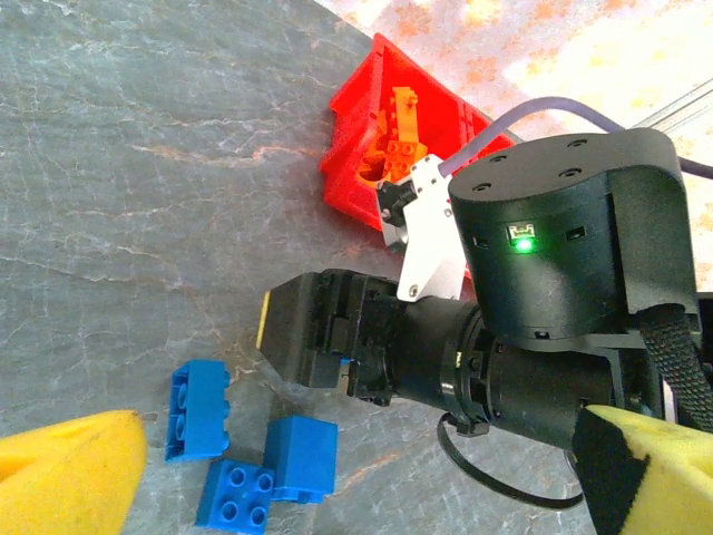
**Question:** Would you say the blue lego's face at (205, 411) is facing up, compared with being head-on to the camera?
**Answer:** Yes.

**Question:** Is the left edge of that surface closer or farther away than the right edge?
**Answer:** Closer.

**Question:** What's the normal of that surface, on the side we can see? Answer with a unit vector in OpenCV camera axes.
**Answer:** [0.57, -0.41, -0.71]

